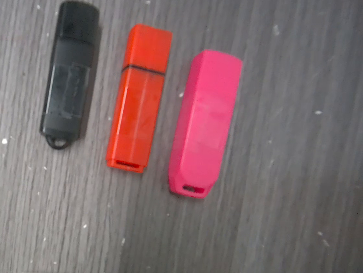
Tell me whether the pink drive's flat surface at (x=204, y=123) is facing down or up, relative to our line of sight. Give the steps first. Normal (right, down, forward): (0.58, -0.15, -0.80)
Result: Up.
